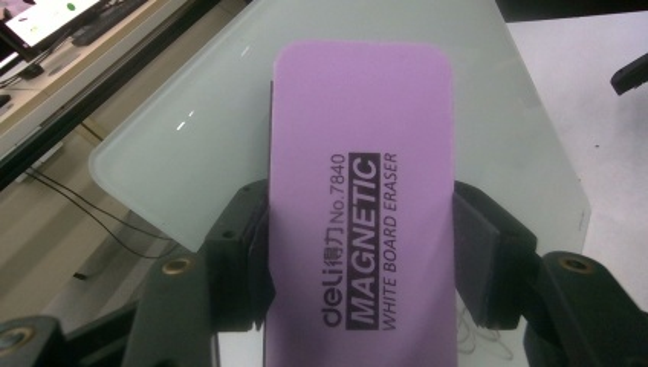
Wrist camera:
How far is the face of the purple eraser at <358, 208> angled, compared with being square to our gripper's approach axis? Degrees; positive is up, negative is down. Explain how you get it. Normal (right, down, forward): x=0.06, y=-0.08, z=-1.00
Fingers: x=0.00, y=-0.30, z=0.95
Result: 22
